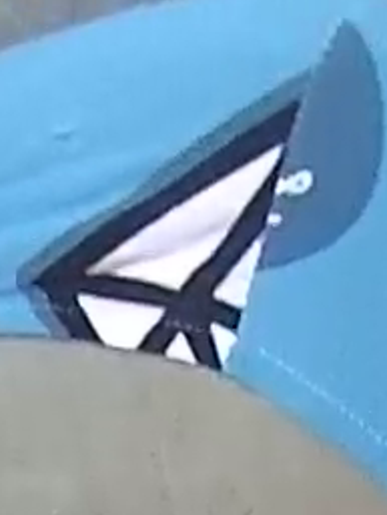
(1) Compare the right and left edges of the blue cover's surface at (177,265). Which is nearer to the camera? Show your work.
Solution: Normal (right, down, forward): x=-0.50, y=0.16, z=-0.85
Result: right
